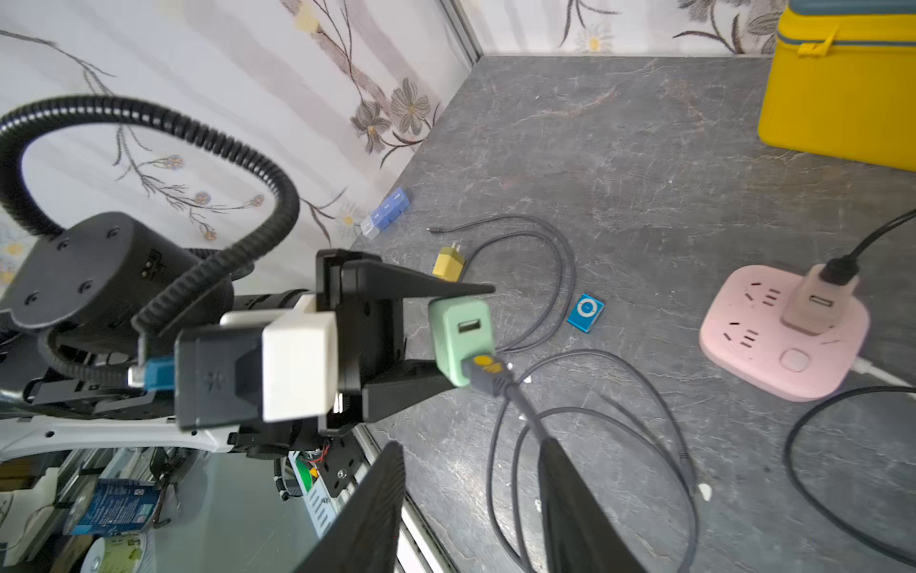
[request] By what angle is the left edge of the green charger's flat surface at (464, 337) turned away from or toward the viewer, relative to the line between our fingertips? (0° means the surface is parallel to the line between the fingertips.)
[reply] 17° toward the viewer
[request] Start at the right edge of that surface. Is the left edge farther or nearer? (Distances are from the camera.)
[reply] nearer
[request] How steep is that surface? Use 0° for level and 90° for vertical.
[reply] 51°
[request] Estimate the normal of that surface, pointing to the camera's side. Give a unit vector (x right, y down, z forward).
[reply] [0.26, -0.05, -0.96]
